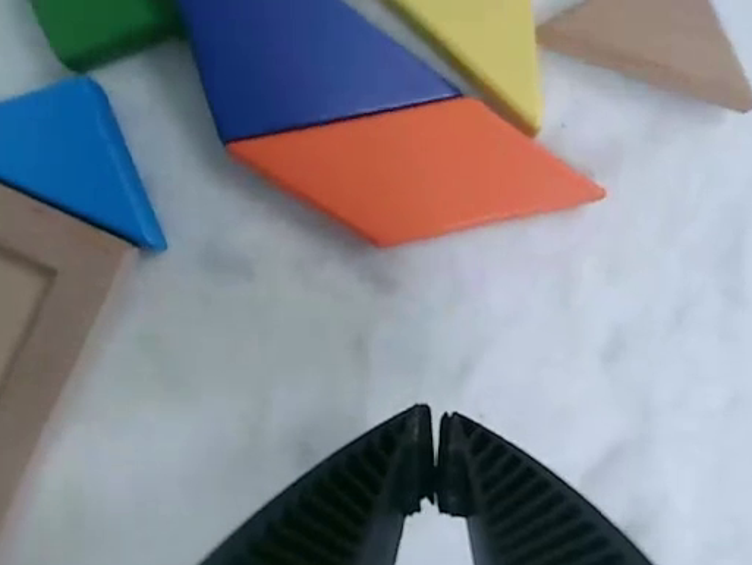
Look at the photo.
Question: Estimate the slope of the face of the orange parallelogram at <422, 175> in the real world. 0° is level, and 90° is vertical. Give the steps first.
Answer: Normal (right, down, forward): x=-0.04, y=0.00, z=-1.00
Up: x=-0.06, y=-0.03, z=-1.00
Result: 2°

